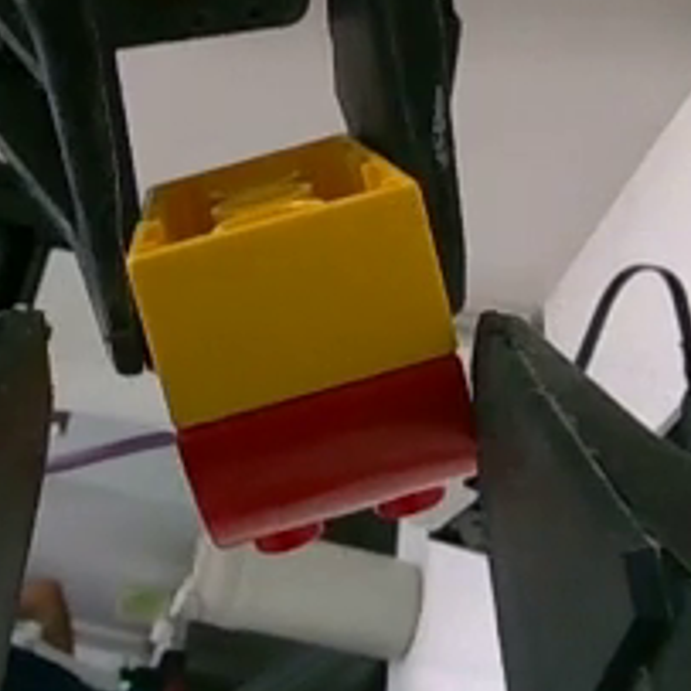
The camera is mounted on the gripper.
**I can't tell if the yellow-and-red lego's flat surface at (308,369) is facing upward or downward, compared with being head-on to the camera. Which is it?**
Down

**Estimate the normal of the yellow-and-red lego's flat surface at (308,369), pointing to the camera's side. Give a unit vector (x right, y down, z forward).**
x=0.10, y=0.23, z=-0.97

